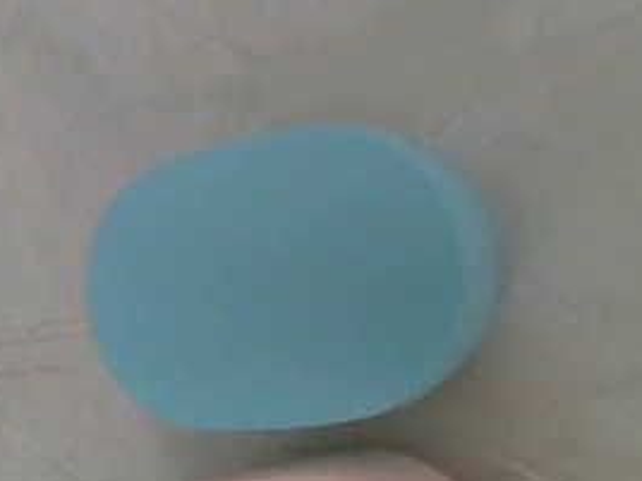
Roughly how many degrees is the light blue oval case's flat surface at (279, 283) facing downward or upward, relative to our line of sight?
downward by 3°

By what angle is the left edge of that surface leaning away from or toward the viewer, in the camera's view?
away from the viewer by 26°

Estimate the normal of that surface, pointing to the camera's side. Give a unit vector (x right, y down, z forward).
x=-0.40, y=0.00, z=-0.92

